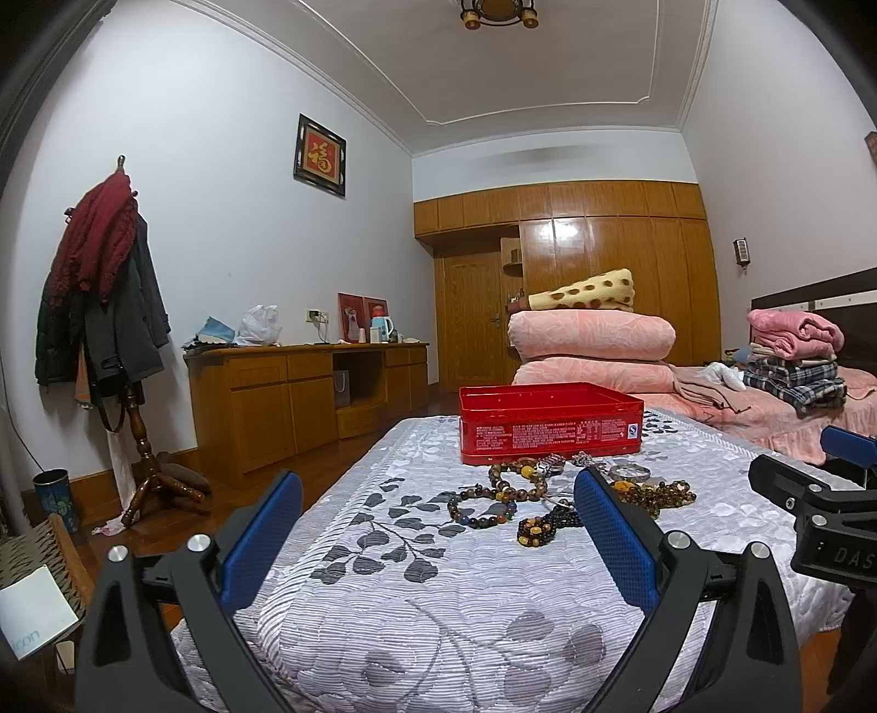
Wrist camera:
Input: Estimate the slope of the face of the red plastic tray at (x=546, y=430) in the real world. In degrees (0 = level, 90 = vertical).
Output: 89 degrees
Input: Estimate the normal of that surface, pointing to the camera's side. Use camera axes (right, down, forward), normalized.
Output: x=-0.05, y=0.02, z=-1.00
